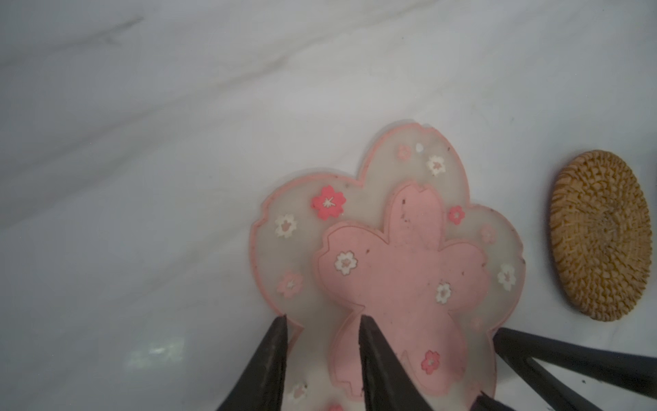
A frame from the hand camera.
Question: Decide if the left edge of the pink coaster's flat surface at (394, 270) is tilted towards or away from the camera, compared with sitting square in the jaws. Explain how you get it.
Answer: Normal (right, down, forward): x=0.28, y=-0.04, z=-0.96
Line between the fingertips: x=1.00, y=0.00, z=0.01
Result: towards

